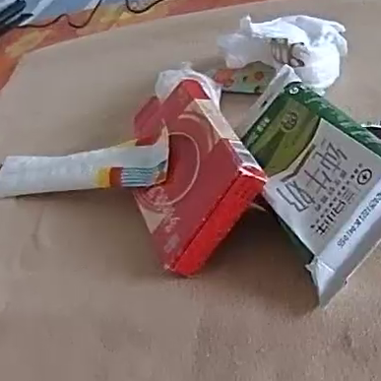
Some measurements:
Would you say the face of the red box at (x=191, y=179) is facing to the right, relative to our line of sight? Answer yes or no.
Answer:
No.
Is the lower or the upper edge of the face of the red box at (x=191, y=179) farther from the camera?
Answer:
Upper.
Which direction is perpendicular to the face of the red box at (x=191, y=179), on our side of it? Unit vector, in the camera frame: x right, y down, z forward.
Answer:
[-0.77, -0.37, -0.52]
